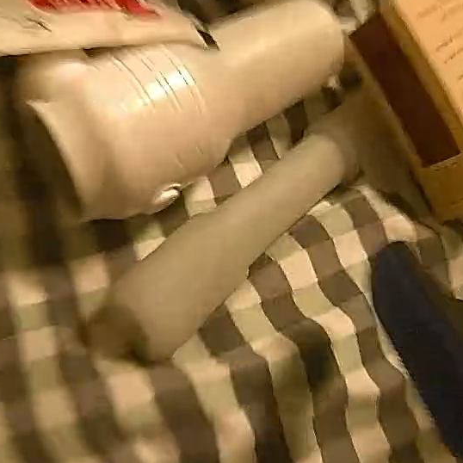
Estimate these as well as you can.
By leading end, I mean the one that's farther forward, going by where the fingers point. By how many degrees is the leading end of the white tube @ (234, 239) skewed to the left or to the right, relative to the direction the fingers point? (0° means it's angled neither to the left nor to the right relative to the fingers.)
Right by 51 degrees
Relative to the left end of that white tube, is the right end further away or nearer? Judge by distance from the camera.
Further away
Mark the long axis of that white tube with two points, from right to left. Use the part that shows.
(361, 117) and (99, 351)
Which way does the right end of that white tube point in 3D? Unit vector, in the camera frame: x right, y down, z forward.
x=0.66, y=-0.59, z=0.46
